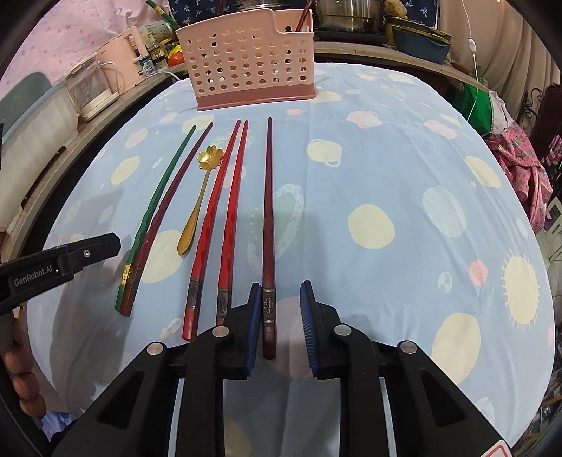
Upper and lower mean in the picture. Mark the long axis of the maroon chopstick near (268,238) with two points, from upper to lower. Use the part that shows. (269,117) and (269,359)
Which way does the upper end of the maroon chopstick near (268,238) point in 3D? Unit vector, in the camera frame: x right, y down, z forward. [-0.03, -0.83, 0.56]
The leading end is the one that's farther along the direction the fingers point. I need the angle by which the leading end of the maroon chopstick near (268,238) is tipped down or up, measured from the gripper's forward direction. 43 degrees up
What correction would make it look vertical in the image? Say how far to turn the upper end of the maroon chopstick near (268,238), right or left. 0 degrees
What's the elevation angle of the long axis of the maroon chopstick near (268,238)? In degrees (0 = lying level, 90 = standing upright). 0 degrees
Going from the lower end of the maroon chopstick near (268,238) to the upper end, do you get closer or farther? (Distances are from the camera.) Farther
